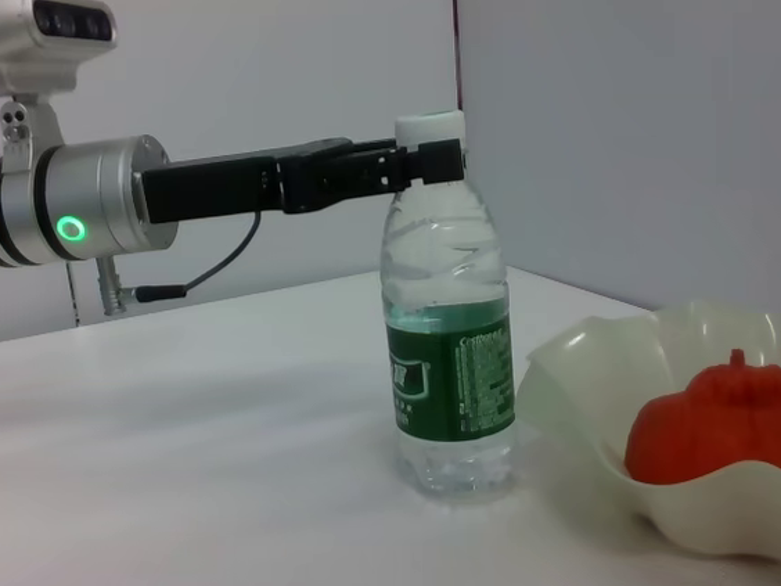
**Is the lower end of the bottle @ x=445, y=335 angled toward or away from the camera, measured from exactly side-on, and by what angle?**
12 deg away

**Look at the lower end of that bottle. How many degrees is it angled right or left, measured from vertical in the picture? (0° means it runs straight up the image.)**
5 deg right

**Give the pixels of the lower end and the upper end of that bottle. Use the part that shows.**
x=460, y=495 and x=431, y=183

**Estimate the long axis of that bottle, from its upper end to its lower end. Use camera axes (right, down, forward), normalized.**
x=0.10, y=0.98, z=0.15

